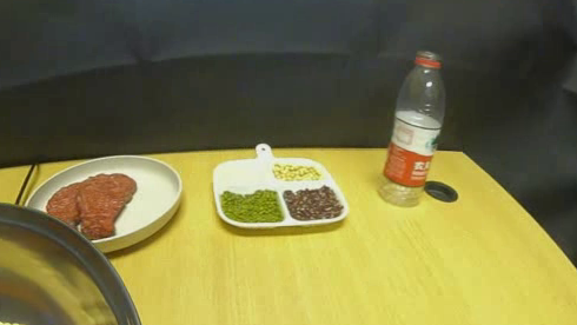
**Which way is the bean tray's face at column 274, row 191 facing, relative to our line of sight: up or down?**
Up

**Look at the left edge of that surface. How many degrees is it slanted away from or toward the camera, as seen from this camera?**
3 degrees toward

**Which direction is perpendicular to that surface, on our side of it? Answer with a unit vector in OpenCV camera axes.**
(0.05, -0.86, -0.50)

